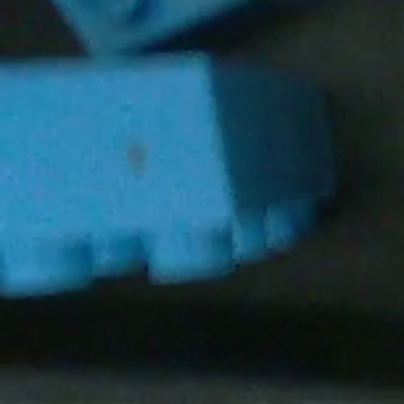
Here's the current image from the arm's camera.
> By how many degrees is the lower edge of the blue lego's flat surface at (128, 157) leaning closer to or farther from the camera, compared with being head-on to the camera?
farther by 2 deg
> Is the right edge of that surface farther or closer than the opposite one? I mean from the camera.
closer
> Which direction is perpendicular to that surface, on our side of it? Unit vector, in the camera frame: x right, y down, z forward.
x=-0.26, y=0.07, z=-0.96
